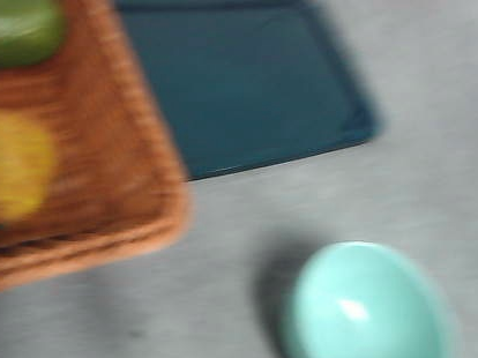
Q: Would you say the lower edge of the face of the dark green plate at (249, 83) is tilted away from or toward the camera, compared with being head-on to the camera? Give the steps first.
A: Normal (right, down, forward): (0.45, -0.48, -0.75)
Result: Toward
